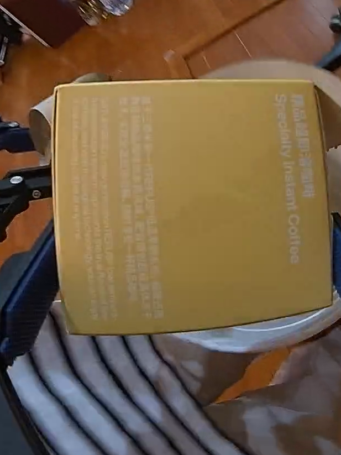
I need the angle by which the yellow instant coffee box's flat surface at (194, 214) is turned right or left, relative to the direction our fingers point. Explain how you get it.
Normal (right, down, forward): x=0.05, y=0.06, z=-1.00
Fingers: x=0.08, y=-0.51, z=0.86
Result: right by 9 degrees
